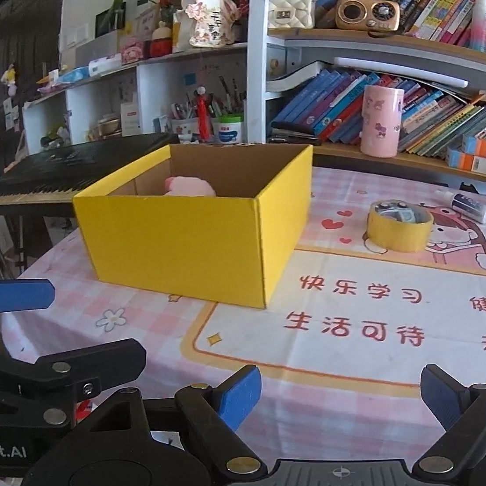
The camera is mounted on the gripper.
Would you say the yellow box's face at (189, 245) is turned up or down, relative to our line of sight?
down
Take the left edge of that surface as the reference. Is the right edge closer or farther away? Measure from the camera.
closer
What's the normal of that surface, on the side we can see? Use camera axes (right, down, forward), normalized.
(-0.36, 0.50, -0.79)
